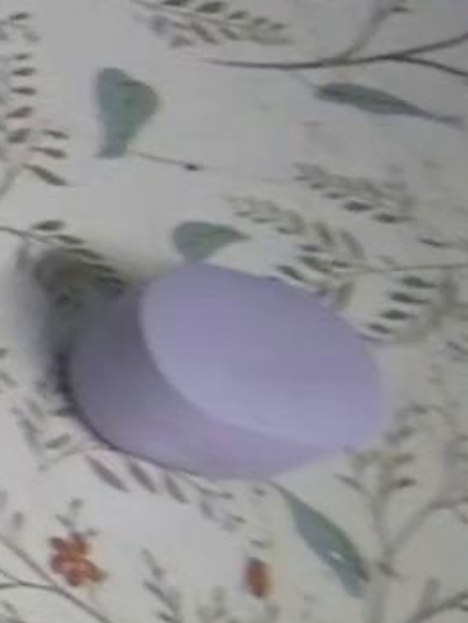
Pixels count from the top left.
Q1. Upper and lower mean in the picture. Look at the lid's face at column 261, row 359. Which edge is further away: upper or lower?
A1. the upper edge

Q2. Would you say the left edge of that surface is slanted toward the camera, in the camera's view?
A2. yes

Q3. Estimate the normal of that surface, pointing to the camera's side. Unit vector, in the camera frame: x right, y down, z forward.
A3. [0.70, -0.44, -0.56]

